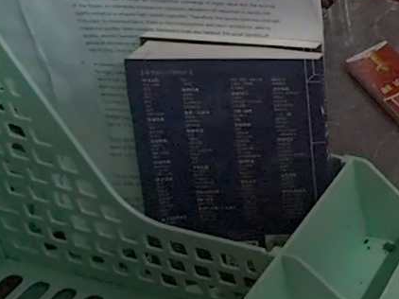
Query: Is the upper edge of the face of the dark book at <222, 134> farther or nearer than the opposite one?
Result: Nearer.
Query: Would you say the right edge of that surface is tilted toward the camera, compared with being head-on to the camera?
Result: Yep.
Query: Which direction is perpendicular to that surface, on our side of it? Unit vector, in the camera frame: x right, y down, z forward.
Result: x=-0.41, y=0.52, z=-0.75
